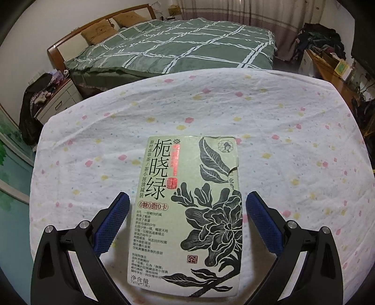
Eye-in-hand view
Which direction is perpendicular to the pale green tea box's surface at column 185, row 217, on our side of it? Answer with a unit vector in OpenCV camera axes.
(-0.09, -0.51, -0.86)
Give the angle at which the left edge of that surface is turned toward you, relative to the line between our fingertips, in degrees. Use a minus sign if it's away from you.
-7
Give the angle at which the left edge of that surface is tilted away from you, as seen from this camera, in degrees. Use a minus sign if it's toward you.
6
